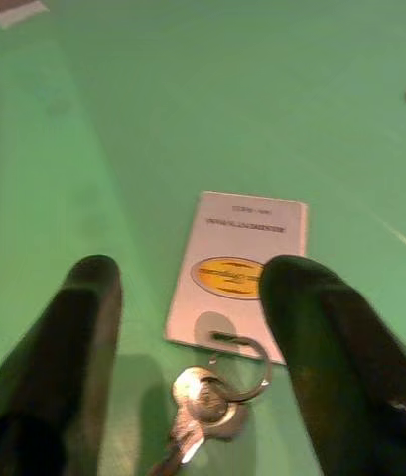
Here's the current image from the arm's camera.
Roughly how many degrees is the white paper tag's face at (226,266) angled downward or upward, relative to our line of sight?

34° up.

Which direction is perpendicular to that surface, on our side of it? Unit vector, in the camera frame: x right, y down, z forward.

[-0.03, -0.62, -0.79]

